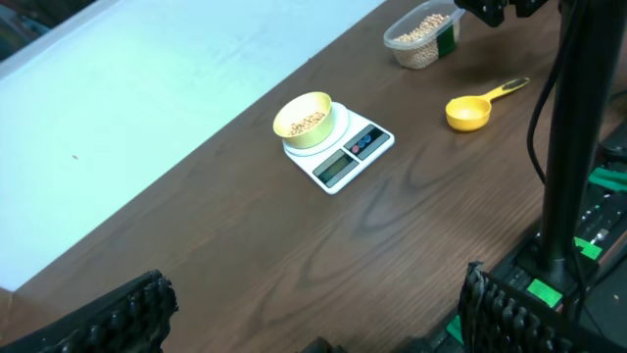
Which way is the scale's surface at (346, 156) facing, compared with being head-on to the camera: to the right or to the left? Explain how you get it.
Normal (right, down, forward): [-0.36, -0.58, -0.73]
Result: left

